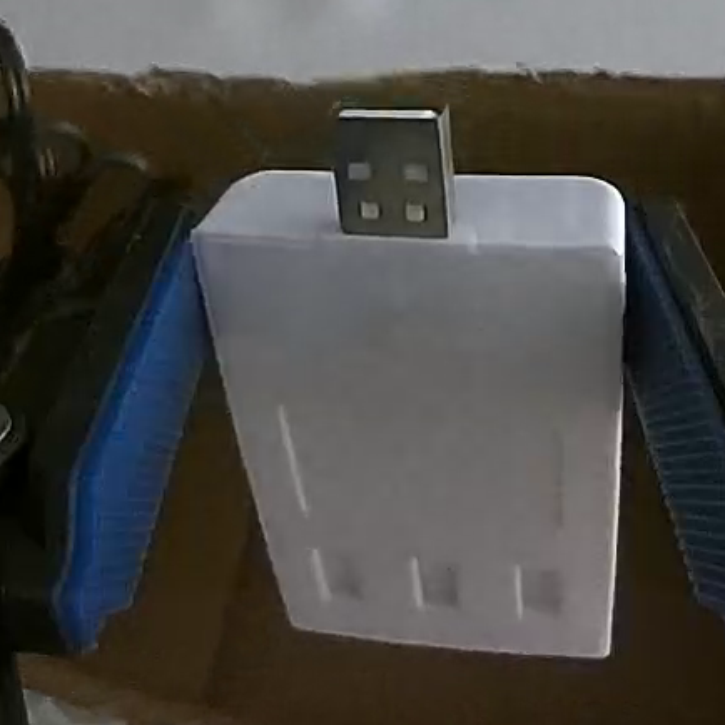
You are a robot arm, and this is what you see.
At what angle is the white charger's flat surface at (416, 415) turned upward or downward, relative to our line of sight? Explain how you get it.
Normal (right, down, forward): [-0.23, 0.54, -0.81]
Result: Down by 36°.
